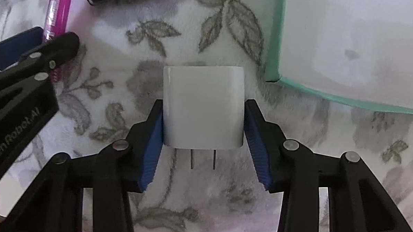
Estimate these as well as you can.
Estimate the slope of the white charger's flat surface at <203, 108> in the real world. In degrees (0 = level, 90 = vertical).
3°
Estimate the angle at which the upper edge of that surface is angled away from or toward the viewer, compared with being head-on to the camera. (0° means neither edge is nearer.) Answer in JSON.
{"direction": "toward", "degrees": 7}
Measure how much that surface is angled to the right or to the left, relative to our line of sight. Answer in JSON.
{"direction": "left", "degrees": 2}
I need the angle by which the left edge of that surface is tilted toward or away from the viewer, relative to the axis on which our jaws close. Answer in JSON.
{"direction": "away", "degrees": 2}
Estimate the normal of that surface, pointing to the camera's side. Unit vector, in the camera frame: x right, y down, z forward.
x=-0.01, y=0.16, z=-0.99
